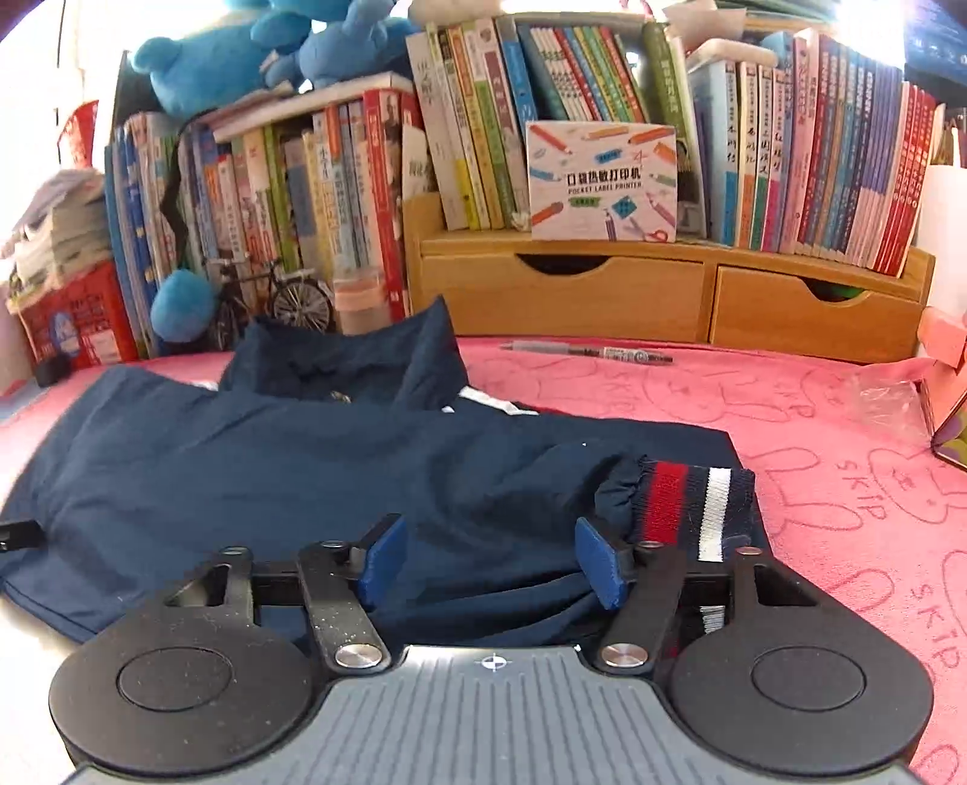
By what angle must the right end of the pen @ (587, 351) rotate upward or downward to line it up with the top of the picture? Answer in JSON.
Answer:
{"turn": "up", "degrees": 6}
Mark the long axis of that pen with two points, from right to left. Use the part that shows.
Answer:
(673, 360) and (500, 343)
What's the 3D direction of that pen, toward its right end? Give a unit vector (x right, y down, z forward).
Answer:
x=0.95, y=0.10, z=-0.29
